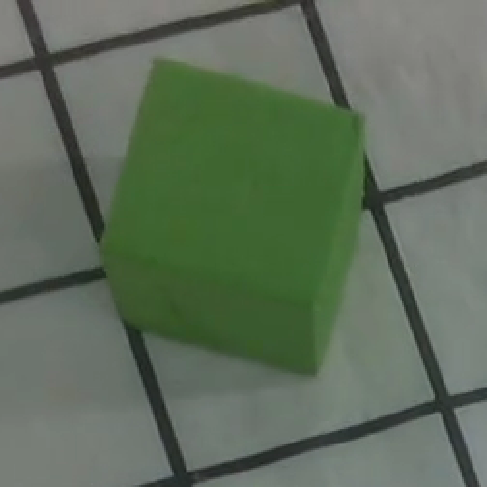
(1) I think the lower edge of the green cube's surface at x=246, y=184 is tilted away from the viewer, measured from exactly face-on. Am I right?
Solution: no
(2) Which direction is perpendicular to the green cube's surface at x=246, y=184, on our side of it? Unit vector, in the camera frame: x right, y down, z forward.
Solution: (-0.07, -0.38, -0.92)
